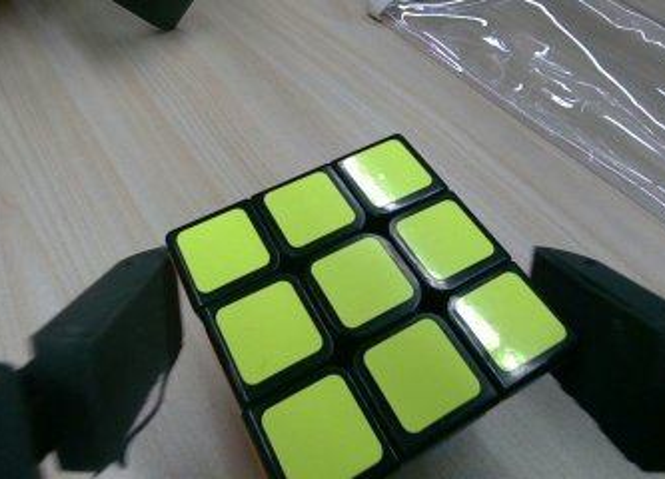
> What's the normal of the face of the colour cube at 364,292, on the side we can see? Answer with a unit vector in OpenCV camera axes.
(0.02, -0.51, -0.86)
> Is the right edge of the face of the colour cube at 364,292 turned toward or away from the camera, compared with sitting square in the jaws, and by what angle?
Toward the camera by 1 degree.
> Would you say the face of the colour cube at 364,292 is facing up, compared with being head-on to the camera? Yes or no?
Yes.
